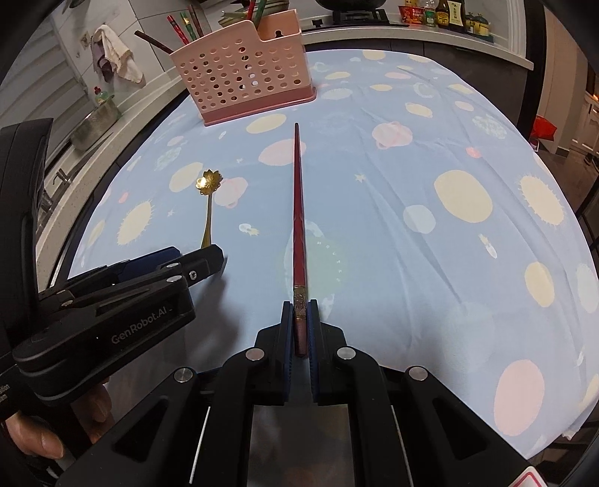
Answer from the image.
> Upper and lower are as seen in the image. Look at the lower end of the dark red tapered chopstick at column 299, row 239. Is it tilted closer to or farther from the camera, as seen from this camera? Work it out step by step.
Ends: lower column 301, row 357; upper column 296, row 122
Axis, upper to lower (right, down, forward): x=0.02, y=0.82, z=-0.57
Result: Closer to the camera.
